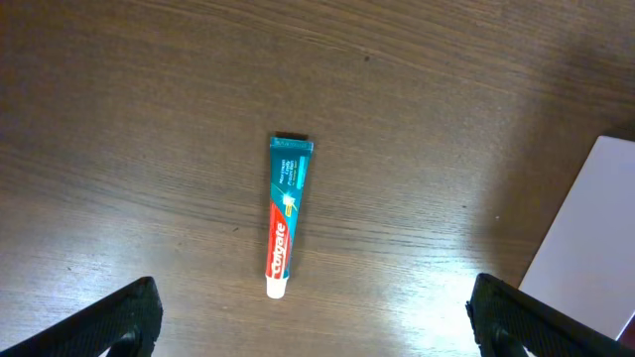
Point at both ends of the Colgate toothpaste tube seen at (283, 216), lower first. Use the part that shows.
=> (275, 298) and (291, 139)
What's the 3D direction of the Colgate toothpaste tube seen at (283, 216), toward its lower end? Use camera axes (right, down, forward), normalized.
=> x=-0.12, y=0.97, z=0.23
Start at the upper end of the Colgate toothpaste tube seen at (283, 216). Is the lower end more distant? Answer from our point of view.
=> Yes
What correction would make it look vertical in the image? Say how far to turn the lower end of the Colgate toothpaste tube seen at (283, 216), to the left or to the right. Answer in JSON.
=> {"turn": "right", "degrees": 6}
